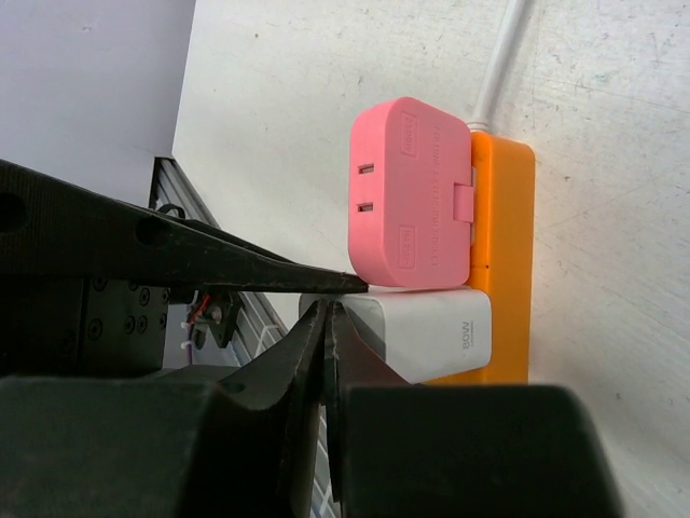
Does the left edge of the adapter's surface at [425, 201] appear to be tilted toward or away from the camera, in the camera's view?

Toward the camera

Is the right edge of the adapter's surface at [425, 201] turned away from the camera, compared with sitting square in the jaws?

Yep

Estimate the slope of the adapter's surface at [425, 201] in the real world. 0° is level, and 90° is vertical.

89°

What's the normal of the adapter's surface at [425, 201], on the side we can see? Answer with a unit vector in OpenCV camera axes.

[0.61, -0.02, -0.79]

